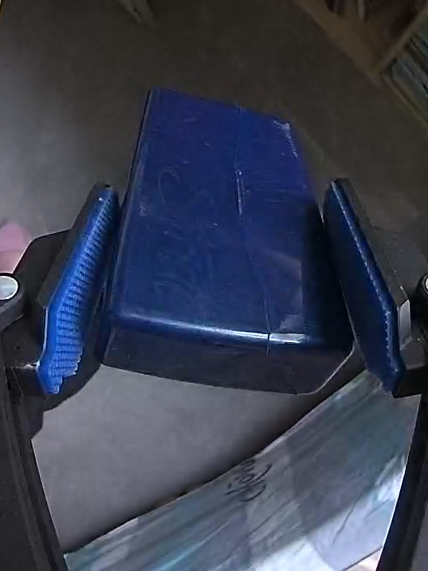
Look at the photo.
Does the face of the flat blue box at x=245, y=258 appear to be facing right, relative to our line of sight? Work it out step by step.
Normal (right, down, forward): [0.24, -0.60, -0.76]
Result: Yes.
